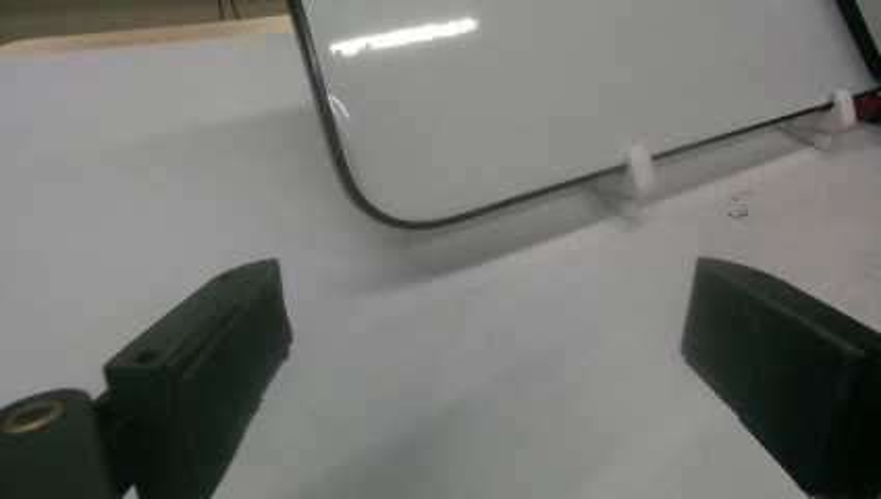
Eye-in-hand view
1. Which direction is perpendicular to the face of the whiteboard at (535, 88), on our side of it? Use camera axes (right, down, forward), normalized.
(0.39, 0.04, -0.92)
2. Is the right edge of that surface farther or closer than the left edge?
farther
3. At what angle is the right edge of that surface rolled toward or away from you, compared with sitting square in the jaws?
away by 23°
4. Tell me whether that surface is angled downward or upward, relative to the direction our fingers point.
up
